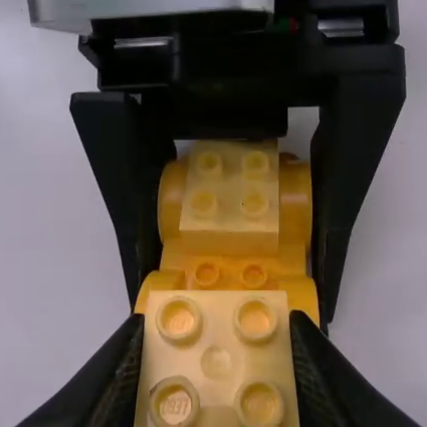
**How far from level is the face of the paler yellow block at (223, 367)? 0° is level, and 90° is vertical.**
4 degrees

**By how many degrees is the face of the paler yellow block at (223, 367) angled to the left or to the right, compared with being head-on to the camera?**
1 degree to the left

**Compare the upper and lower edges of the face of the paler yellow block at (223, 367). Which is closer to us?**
the lower edge

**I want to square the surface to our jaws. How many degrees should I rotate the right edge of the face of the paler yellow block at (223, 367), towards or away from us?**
turn it 1 degree away from us

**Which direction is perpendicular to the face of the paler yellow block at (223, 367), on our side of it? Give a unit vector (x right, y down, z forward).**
[-0.04, -0.50, -0.86]

